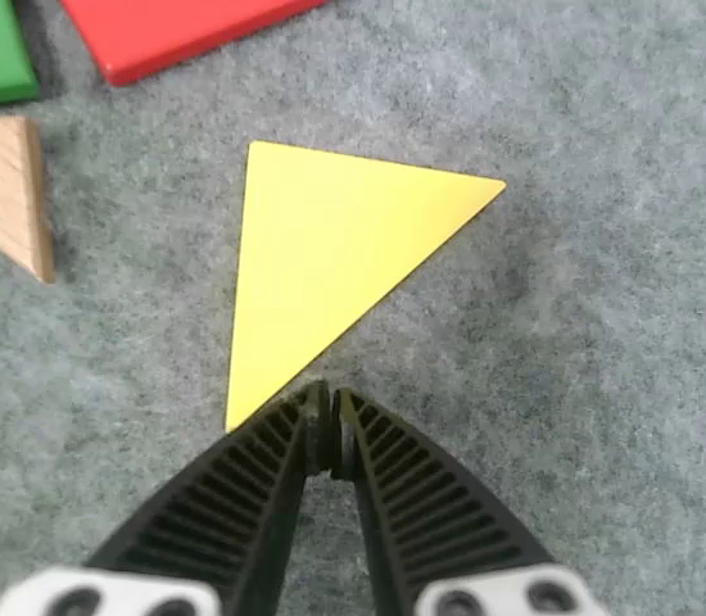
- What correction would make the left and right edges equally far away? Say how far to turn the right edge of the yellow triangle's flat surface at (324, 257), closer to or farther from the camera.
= Turn it closer to the camera by 11 deg.
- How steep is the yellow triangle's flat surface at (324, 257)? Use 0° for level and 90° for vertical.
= 2 deg.
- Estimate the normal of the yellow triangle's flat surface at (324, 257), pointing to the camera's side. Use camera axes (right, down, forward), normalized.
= (0.24, -0.07, -0.97)
